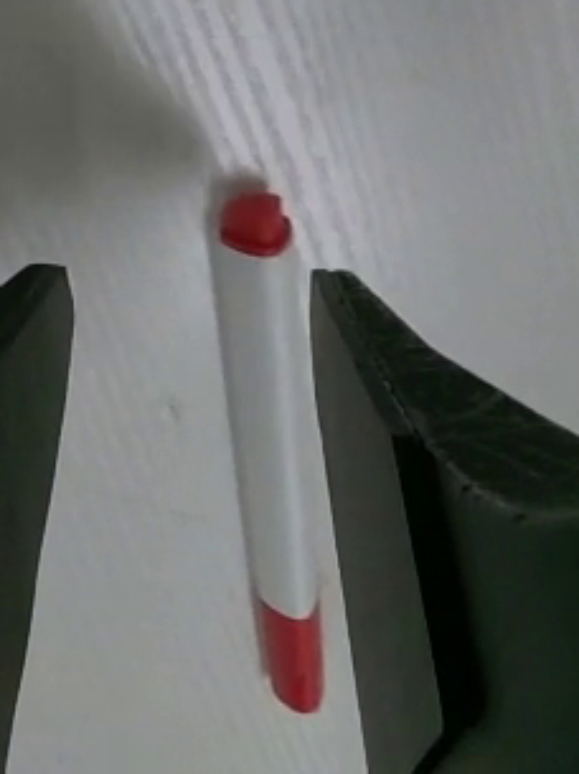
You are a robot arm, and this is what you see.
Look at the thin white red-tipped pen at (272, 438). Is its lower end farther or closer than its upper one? Farther
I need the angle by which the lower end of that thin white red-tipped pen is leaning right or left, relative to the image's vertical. 5° right
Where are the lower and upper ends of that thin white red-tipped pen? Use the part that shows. (294, 712) and (253, 193)
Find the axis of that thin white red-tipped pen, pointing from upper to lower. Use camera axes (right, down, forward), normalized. x=0.05, y=0.82, z=0.58
